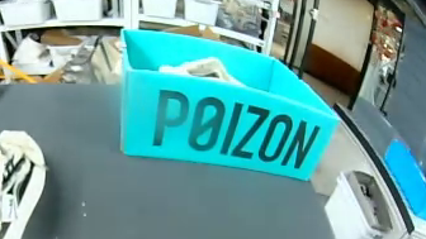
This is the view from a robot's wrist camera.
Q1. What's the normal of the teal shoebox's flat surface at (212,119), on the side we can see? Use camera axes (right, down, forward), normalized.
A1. (0.22, 0.50, -0.83)

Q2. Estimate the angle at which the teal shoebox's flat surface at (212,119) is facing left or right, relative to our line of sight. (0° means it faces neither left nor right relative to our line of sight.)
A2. Right by 15 deg.

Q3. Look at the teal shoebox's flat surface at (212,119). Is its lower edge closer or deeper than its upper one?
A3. Deeper.

